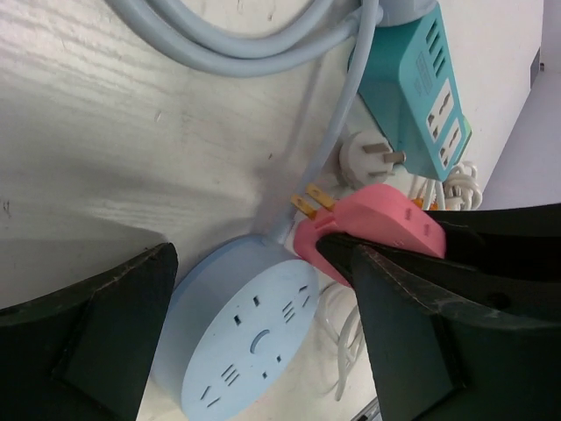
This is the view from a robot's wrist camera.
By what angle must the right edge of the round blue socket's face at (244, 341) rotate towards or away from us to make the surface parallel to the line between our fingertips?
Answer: turn it 46° towards us
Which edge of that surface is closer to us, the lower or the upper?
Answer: upper
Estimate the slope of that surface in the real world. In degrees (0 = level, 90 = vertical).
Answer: 1°
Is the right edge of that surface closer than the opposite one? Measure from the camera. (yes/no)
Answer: no
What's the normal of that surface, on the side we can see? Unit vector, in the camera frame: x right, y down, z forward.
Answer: x=0.72, y=0.36, z=-0.59
